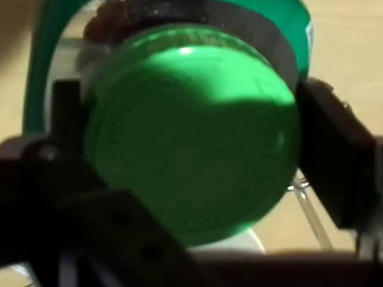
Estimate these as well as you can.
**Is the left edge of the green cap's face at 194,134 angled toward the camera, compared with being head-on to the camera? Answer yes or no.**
Yes

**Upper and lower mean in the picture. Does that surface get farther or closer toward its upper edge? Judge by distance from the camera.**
Closer

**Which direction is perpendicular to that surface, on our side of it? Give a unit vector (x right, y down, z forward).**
[0.27, 0.37, -0.89]

